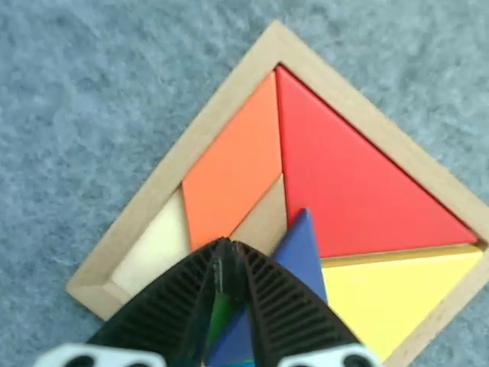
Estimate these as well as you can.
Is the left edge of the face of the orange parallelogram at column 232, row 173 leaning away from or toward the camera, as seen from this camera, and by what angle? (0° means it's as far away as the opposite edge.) 3 deg away from the camera.
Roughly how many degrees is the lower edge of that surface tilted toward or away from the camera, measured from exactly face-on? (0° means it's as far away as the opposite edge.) 6 deg away from the camera.
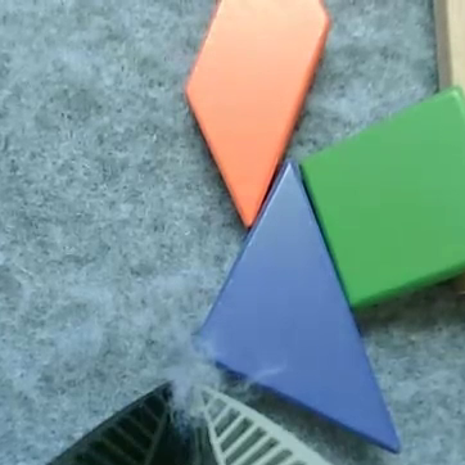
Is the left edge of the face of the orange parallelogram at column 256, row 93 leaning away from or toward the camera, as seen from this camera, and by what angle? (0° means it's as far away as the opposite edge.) 3 deg away from the camera.
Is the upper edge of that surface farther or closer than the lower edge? Farther.
